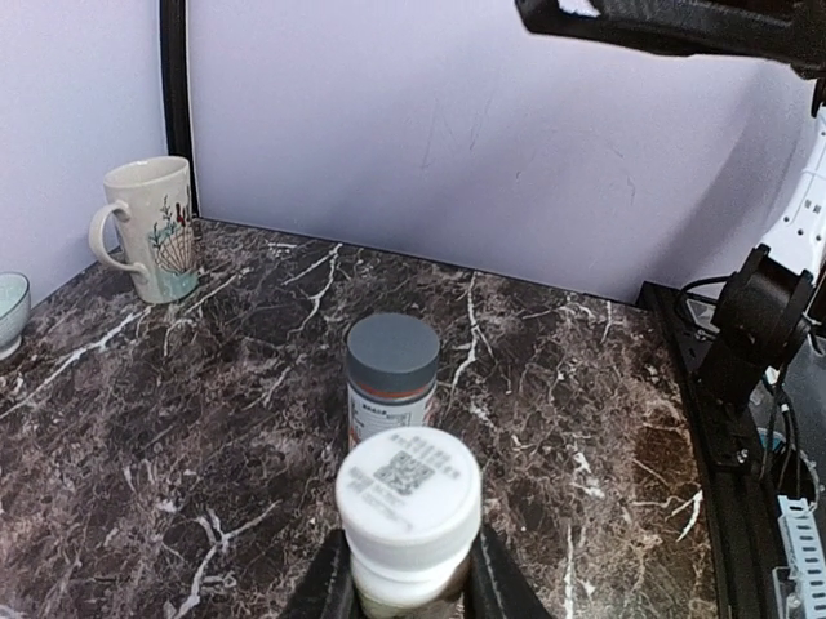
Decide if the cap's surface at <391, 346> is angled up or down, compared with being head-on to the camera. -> up
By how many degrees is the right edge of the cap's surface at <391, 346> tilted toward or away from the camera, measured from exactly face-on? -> away by 4°
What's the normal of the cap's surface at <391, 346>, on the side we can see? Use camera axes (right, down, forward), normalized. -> [0.08, -0.80, -0.59]
